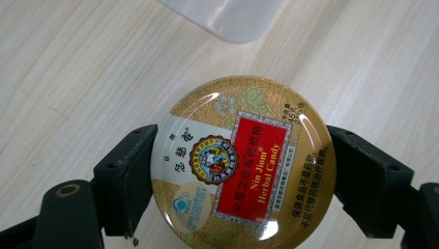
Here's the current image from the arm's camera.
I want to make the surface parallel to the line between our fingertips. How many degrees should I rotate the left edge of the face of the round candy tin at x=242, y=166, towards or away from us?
Turn it towards us by 1 degree.

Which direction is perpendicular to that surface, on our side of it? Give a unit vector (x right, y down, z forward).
(-0.02, -0.05, -1.00)

